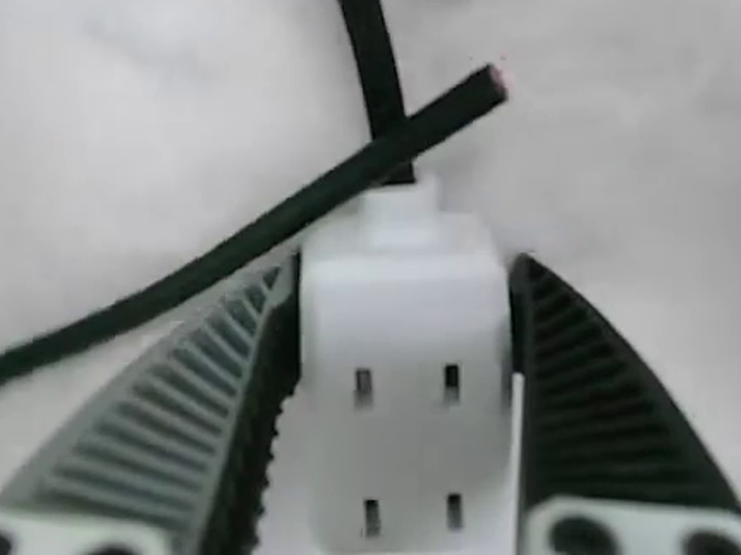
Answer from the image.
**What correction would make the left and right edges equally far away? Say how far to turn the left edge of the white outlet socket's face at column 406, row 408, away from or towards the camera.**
turn it towards the camera by 1 degree

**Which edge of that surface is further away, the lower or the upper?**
lower

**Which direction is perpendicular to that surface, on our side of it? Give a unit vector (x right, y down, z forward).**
(-0.06, 0.37, -0.93)

